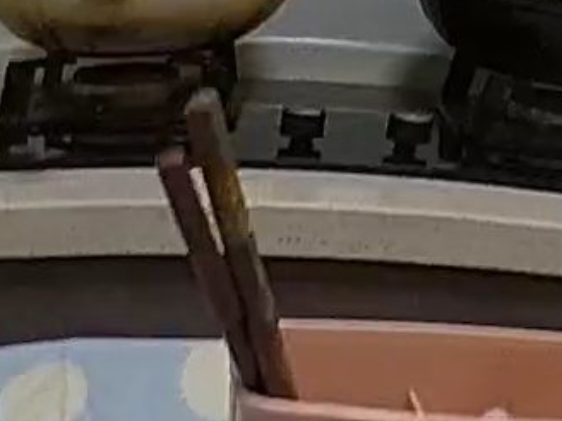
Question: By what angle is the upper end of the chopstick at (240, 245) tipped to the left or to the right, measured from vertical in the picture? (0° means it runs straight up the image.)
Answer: 16 degrees left

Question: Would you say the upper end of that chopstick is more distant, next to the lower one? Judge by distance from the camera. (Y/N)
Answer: N

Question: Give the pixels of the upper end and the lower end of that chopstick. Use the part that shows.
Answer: (196, 91) and (286, 399)

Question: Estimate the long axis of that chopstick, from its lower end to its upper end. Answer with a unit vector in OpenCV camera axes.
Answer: [-0.25, -0.91, -0.34]

